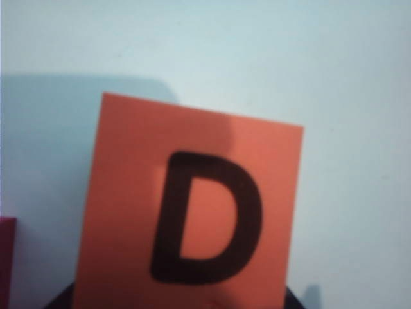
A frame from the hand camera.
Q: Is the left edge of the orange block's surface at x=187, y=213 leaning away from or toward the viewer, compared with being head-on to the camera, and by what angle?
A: Toward by 5 deg
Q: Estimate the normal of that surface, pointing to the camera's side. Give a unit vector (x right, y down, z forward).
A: x=0.14, y=-0.06, z=-0.99
